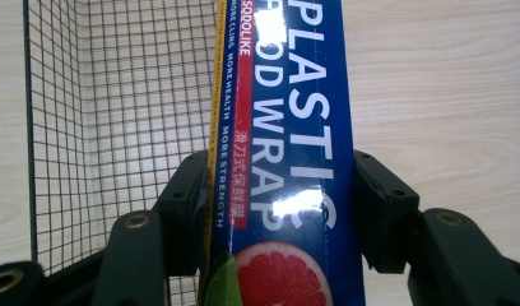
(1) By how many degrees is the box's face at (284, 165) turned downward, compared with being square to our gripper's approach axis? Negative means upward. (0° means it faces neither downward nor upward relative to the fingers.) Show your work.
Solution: Normal (right, down, forward): [0.19, -0.30, -0.94]
Fingers: [-0.03, -0.30, 0.95]
Result: -35
